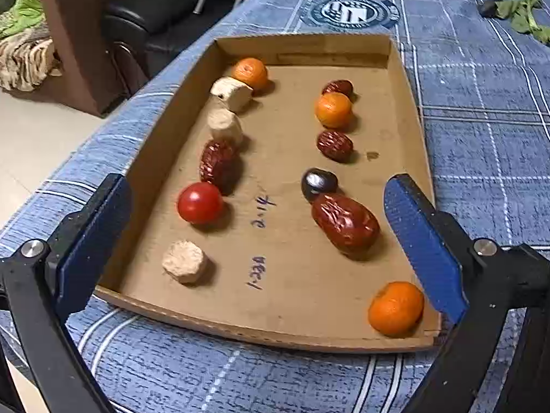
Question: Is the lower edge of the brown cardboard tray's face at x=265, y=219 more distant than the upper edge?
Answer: No

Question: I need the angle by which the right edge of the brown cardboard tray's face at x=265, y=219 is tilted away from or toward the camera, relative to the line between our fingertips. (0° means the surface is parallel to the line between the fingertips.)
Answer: Toward by 8°

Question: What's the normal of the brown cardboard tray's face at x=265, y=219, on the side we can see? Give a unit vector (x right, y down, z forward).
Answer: x=-0.08, y=-0.56, z=-0.82

